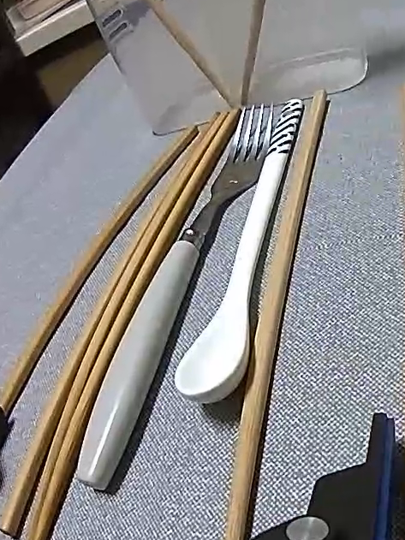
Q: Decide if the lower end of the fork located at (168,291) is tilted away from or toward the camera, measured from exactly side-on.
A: toward
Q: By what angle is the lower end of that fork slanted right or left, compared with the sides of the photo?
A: left by 27°
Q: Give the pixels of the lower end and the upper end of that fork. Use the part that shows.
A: (83,483) and (275,110)
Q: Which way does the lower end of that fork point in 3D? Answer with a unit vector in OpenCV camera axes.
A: (-0.35, 0.69, -0.63)
